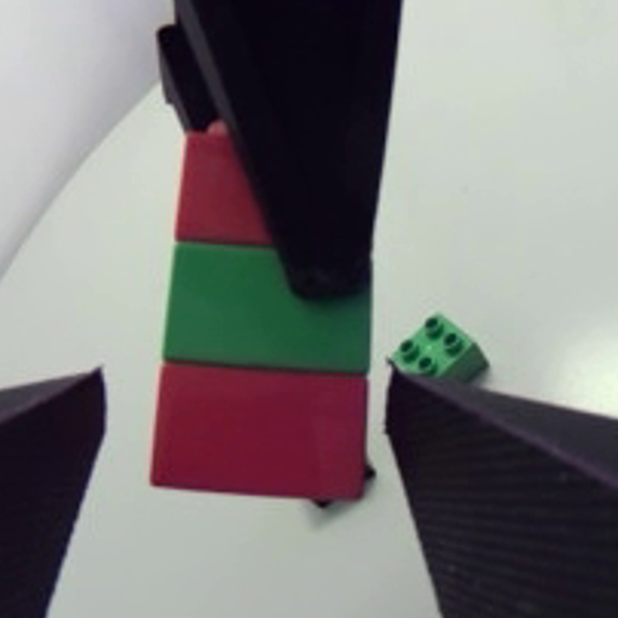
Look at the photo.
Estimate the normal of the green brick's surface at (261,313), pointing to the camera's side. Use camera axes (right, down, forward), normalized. (0.08, -0.17, -0.98)
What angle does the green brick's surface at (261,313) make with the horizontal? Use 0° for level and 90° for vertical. 49 degrees
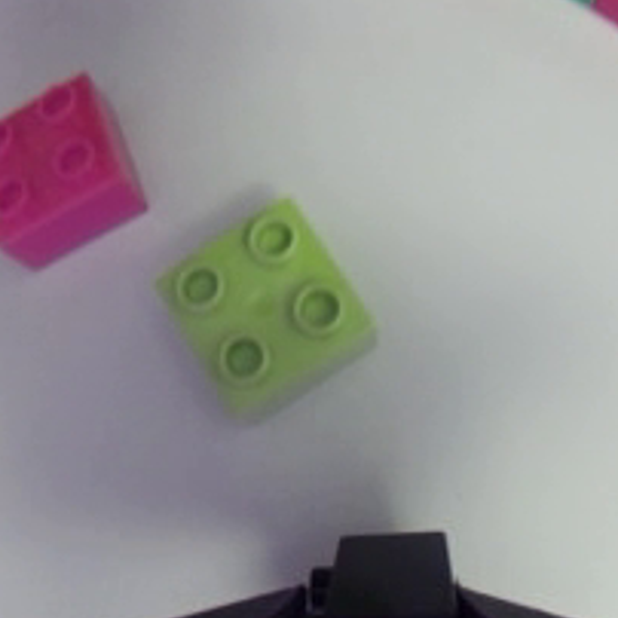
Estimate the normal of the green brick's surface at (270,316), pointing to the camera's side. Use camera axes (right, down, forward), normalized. (-0.10, -0.27, -0.96)
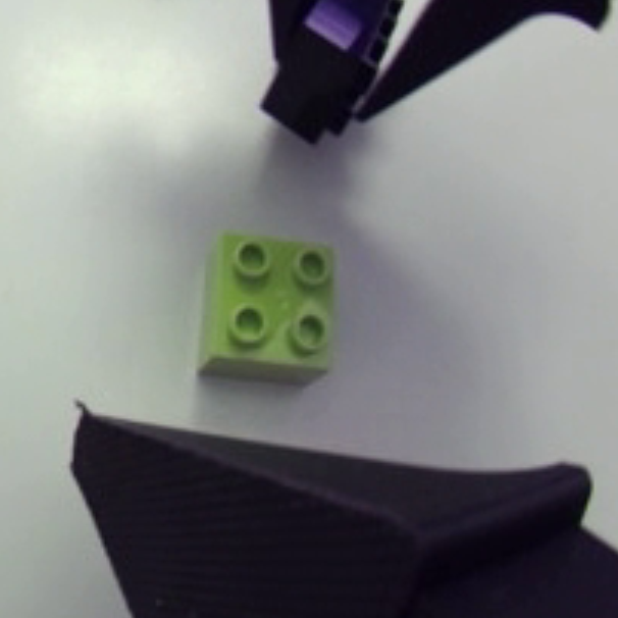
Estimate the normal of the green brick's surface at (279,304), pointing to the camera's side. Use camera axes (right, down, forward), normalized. (0.34, -0.27, -0.90)
